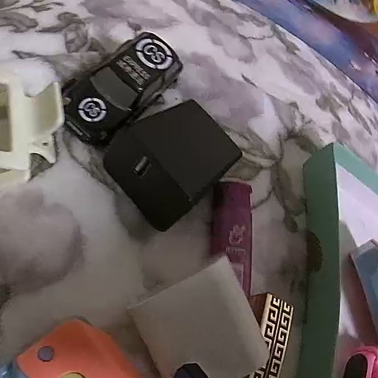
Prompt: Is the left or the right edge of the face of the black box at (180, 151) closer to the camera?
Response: The left edge.

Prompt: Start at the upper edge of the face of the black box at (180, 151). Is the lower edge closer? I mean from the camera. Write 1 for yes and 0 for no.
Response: 1

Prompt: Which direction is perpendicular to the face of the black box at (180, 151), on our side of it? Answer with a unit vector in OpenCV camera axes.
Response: (0.53, -0.46, -0.71)

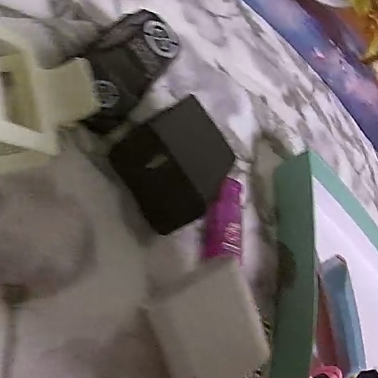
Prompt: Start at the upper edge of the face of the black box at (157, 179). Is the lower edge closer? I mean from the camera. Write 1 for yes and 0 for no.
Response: 0

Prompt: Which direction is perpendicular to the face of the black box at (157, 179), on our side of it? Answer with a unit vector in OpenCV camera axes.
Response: (-0.36, 0.41, -0.84)

